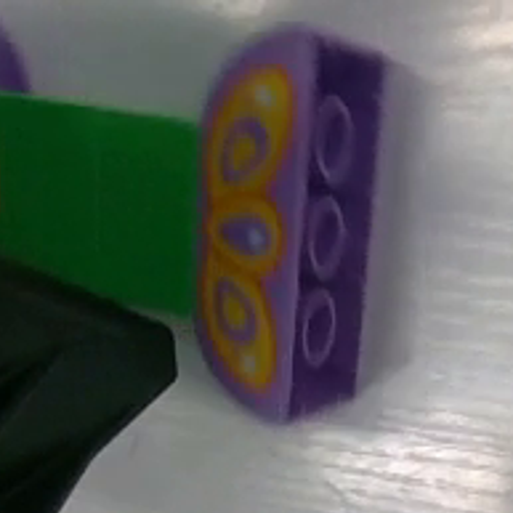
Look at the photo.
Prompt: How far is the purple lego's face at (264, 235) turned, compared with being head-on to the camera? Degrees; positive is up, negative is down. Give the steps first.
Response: Normal (right, down, forward): [-0.52, 0.03, -0.85]
Result: -1

